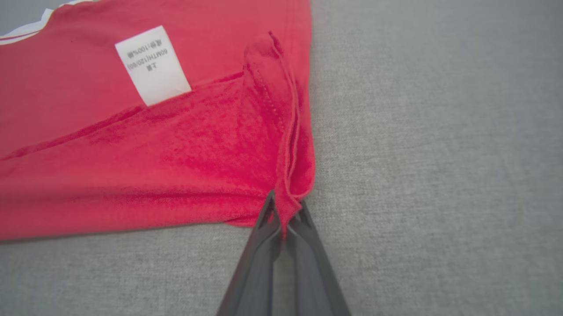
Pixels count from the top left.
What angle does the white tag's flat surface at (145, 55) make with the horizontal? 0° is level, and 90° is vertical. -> 63 deg
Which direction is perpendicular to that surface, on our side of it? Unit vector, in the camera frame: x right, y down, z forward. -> [0.29, 0.44, -0.85]
